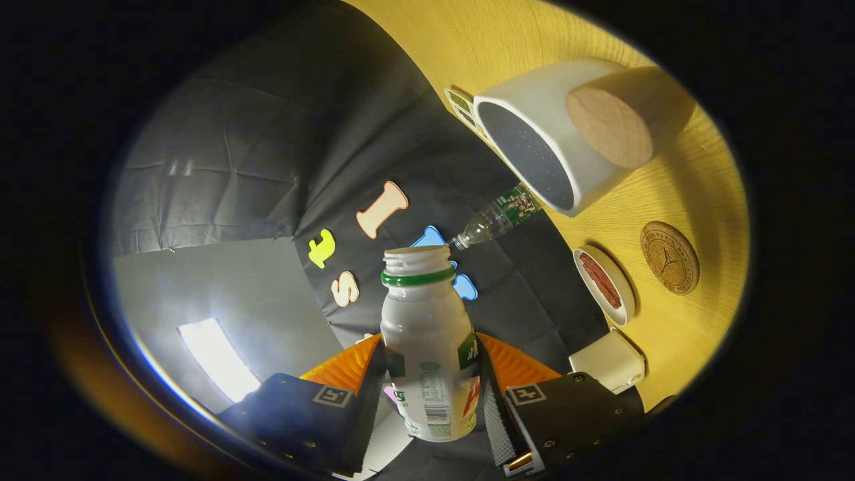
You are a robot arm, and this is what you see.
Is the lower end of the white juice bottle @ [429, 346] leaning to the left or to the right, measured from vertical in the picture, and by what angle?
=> To the right by 13°.
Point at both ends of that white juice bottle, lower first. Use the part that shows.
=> [454, 440] and [408, 247]
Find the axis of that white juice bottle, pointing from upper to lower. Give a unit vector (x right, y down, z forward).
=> [0.16, 0.98, -0.12]
